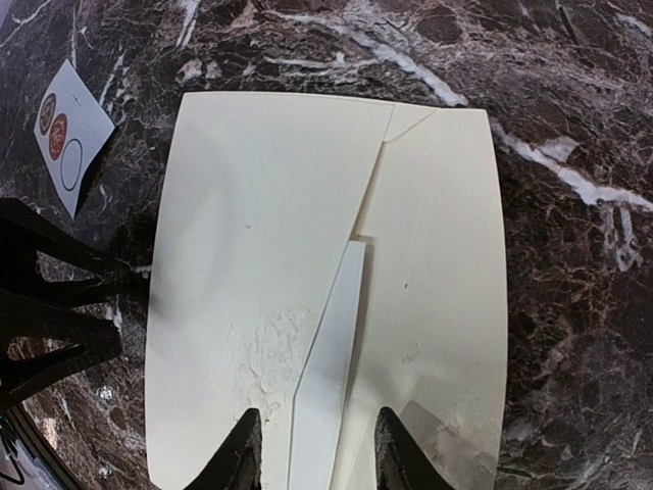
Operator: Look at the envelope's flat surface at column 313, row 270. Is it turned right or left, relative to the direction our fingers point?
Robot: Left
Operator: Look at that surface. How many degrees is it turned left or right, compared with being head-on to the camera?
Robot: 22° left
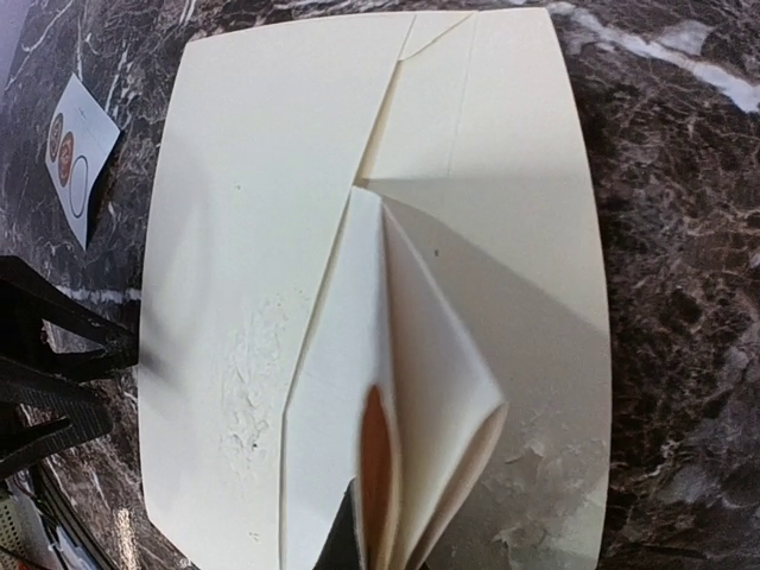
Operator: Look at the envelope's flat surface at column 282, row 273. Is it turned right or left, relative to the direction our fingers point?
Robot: Left
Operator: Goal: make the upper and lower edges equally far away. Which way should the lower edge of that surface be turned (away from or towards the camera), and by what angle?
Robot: Turn it 2° towards the camera
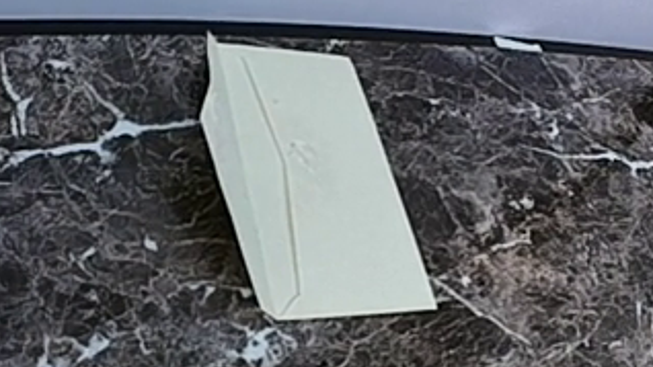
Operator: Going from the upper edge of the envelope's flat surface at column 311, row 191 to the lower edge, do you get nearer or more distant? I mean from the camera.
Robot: Nearer
